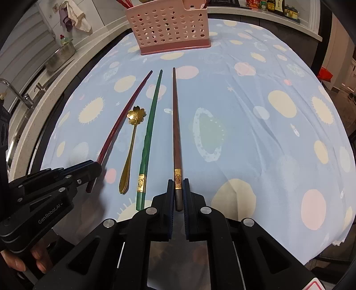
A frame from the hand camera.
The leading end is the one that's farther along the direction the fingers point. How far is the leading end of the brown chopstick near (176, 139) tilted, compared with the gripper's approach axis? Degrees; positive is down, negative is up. -45
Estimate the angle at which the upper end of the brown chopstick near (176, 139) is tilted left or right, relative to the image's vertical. Left by 2°
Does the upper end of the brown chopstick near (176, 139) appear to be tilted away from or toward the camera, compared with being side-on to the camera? Away
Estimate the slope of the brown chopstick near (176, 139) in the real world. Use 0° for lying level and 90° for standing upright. 4°
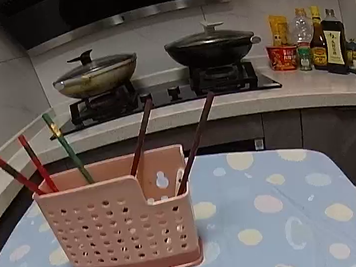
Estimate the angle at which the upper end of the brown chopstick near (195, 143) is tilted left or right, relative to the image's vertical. Right by 17°
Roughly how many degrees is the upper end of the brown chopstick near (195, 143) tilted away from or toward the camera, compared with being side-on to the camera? Toward by 2°
